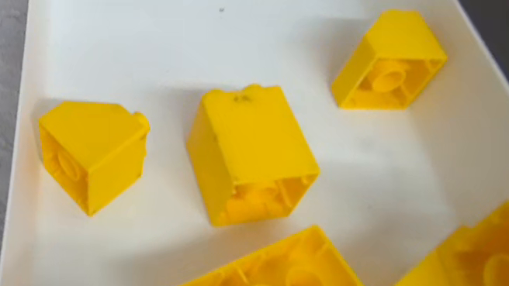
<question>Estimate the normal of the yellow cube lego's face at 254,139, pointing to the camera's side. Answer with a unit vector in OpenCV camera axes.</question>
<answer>x=0.28, y=-0.55, z=-0.79</answer>
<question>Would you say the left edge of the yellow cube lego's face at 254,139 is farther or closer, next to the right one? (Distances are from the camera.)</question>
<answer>closer</answer>
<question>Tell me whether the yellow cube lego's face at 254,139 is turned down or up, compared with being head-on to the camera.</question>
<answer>up</answer>
